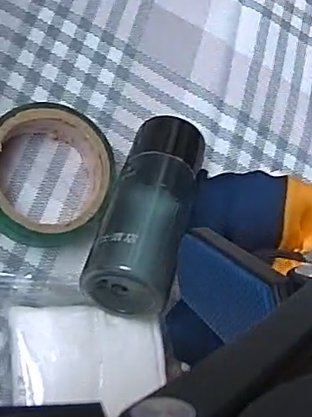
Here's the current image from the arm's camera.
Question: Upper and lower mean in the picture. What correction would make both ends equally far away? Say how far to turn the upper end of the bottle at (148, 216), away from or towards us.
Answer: Turn it towards us by 35 degrees.

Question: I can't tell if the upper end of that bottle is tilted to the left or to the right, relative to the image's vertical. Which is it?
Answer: Right.

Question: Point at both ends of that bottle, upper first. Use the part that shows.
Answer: (177, 117) and (116, 313)

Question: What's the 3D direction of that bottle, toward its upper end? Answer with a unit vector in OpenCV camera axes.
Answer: x=0.23, y=-0.79, z=0.56

